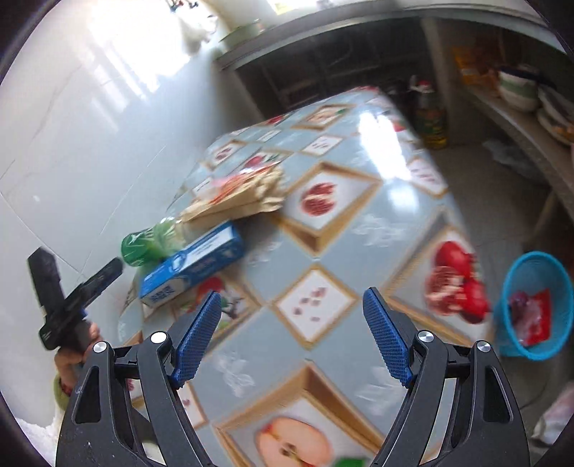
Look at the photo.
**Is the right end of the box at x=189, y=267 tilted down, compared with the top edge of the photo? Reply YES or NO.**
NO

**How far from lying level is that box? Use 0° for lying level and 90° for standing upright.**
1 degree

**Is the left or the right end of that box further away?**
left

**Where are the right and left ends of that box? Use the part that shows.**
x=240, y=234 and x=141, y=300

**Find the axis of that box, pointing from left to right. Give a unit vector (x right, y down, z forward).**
[0.86, -0.51, -0.08]

